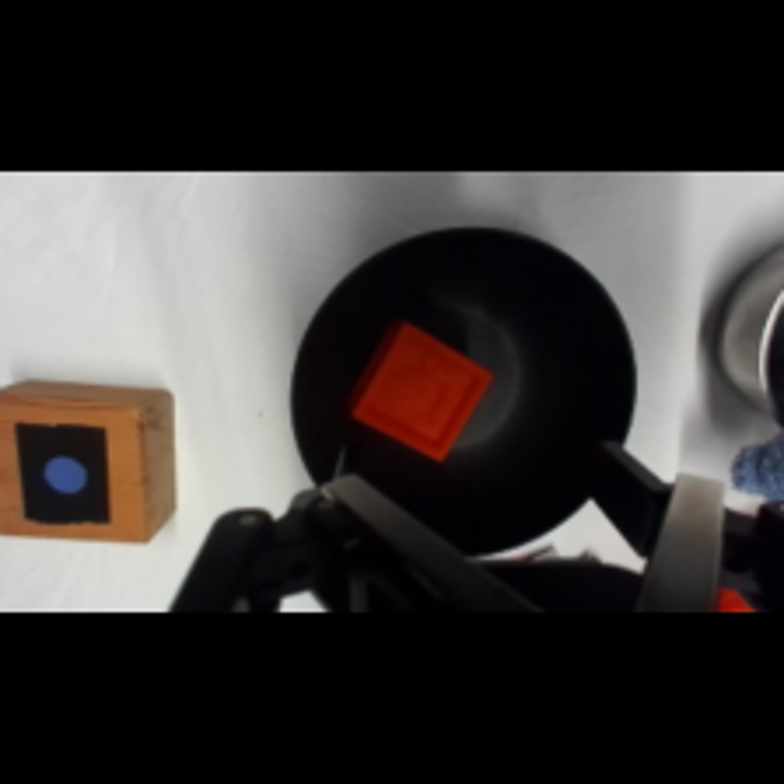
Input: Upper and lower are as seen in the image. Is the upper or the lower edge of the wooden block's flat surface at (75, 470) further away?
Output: the lower edge
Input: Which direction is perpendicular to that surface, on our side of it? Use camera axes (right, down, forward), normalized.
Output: x=0.03, y=0.23, z=-0.97
